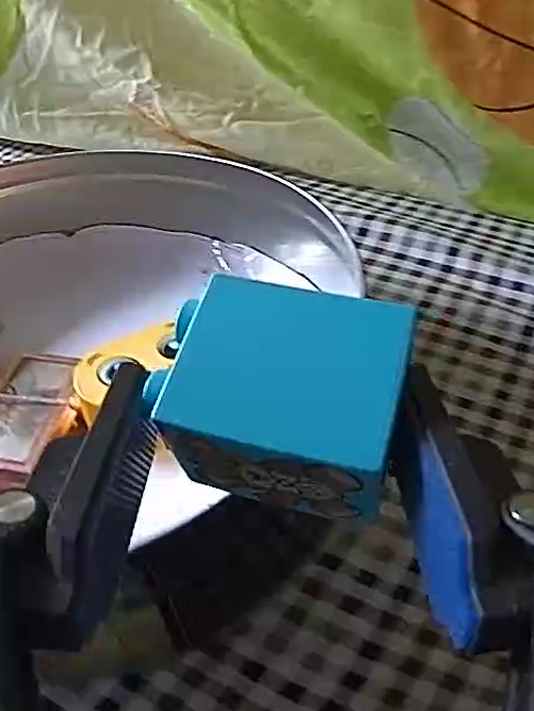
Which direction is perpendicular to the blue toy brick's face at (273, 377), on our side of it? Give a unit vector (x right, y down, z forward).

[-0.09, -0.48, -0.88]

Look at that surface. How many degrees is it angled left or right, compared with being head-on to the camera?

5 deg left

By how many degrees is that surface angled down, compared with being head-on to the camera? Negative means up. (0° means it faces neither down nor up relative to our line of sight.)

-27

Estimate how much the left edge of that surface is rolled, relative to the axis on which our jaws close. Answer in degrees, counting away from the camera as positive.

5

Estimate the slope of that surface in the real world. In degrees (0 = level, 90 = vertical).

19 deg

